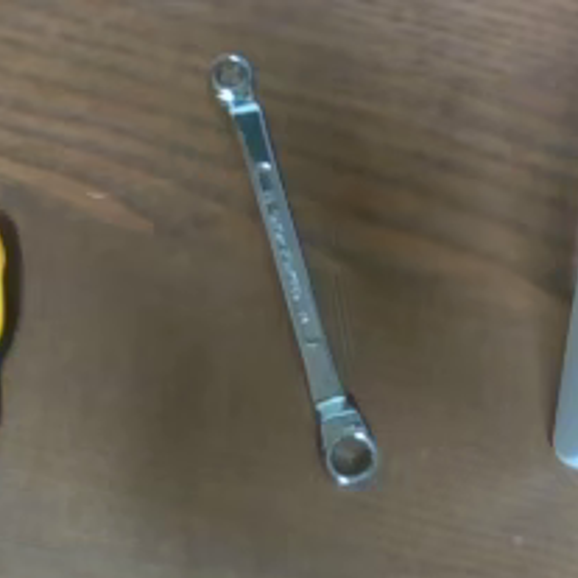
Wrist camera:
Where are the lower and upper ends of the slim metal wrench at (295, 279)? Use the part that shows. (356, 488) and (228, 53)
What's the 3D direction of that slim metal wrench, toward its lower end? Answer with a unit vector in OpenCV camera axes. [0.28, 0.91, -0.31]
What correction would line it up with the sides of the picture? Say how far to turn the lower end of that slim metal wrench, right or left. Turn it left by 16°.
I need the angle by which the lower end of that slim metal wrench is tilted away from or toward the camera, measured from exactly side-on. Toward the camera by 20°.
